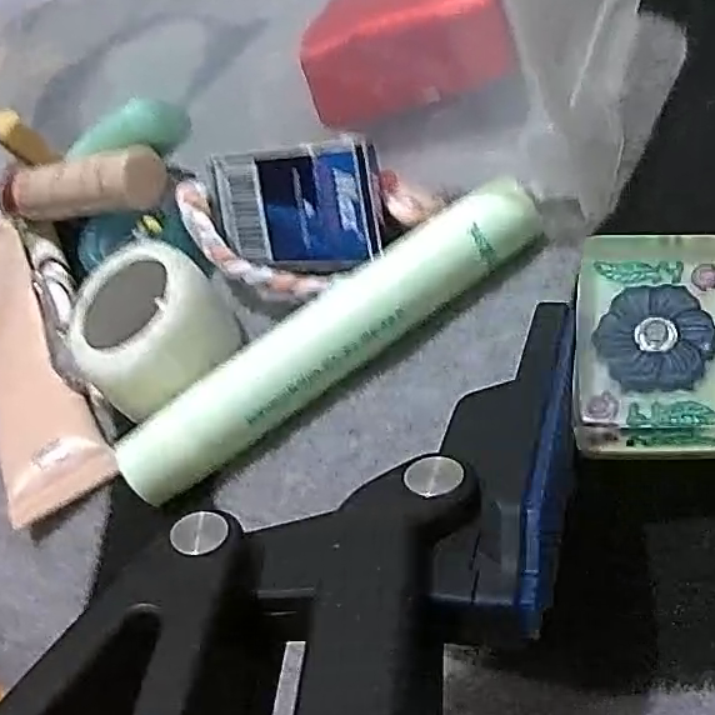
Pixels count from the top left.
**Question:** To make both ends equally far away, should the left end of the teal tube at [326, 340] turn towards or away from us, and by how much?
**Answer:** turn it 6° towards us

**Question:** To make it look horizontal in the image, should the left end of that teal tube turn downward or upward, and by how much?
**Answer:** turn it 36° upward

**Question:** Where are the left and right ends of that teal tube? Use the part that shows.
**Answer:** [128, 483] and [530, 196]

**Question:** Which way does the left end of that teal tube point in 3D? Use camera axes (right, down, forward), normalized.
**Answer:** x=-0.81, y=0.58, z=0.07

